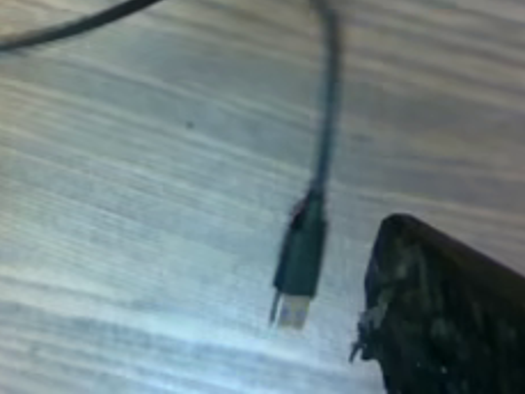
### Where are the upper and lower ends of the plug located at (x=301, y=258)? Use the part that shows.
(x=317, y=190) and (x=285, y=328)

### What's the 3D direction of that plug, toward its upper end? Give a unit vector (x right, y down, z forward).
[0.22, -0.88, -0.42]

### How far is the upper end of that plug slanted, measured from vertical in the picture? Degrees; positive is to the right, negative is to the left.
13

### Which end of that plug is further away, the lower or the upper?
lower

